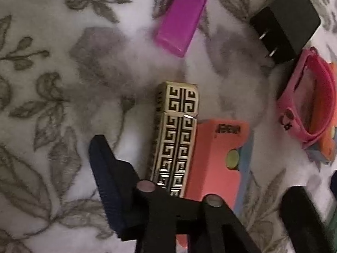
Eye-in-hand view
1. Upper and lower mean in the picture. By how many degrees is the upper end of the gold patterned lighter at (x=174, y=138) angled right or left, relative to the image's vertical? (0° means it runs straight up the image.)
Right by 6 degrees
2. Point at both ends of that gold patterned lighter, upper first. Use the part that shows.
(x=177, y=81) and (x=165, y=194)
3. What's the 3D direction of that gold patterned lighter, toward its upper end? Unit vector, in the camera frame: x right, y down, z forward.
(0.07, -1.00, 0.03)
